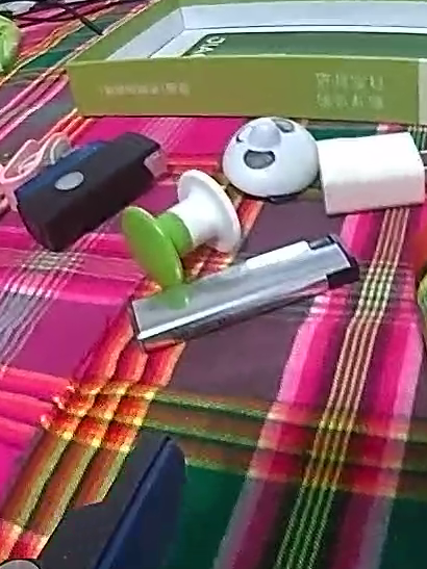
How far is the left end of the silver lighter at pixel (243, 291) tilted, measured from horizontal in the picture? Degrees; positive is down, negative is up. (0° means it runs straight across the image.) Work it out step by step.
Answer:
Ends: left (134, 331); right (352, 251)
Result: 20
